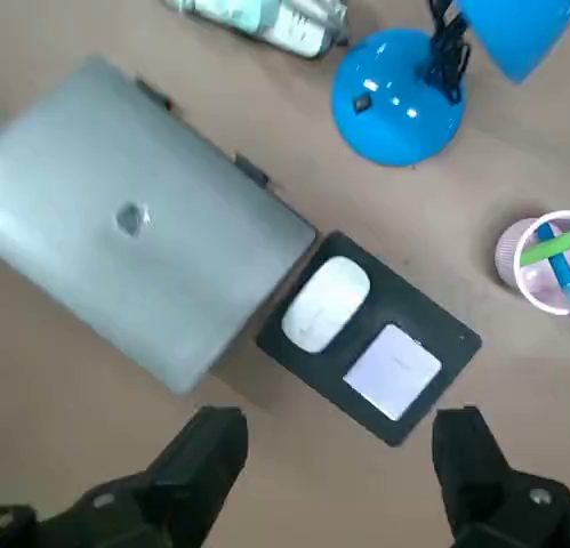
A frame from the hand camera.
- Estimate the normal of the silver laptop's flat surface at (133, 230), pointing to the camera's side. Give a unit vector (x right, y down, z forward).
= x=-0.04, y=-0.16, z=-0.99
